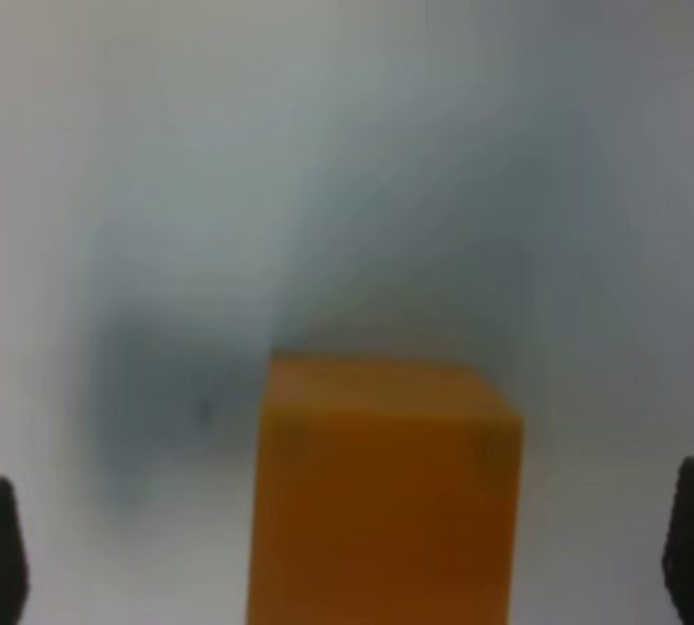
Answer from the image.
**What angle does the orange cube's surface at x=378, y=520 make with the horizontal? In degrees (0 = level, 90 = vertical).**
1 degree

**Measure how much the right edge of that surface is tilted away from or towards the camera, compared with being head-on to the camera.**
7 degrees away

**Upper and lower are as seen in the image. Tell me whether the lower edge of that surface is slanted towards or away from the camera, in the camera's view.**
away

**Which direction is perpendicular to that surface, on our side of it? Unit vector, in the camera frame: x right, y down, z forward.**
x=0.07, y=0.09, z=-0.99

